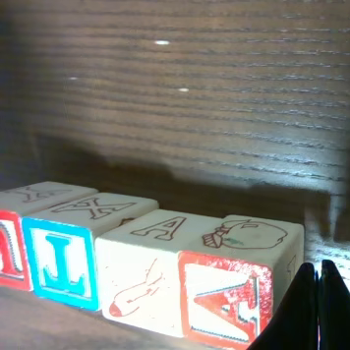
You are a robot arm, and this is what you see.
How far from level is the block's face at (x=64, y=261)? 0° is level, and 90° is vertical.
2 degrees

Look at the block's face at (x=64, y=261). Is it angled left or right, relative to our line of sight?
Left

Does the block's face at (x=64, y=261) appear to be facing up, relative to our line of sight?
No

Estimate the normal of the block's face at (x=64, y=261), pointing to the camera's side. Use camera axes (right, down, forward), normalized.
(-0.60, 0.20, -0.77)

